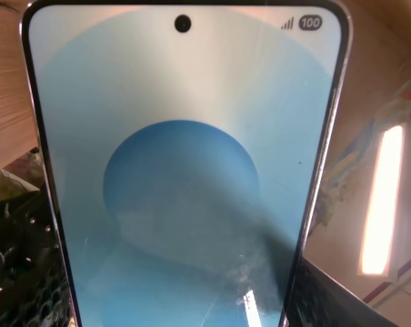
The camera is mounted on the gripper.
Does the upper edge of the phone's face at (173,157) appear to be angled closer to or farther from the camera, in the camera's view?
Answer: Closer to the camera
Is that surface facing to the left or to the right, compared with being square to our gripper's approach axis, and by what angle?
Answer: To the left by 1 degree
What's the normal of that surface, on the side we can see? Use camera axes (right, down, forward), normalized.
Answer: [0.06, 0.38, -0.92]
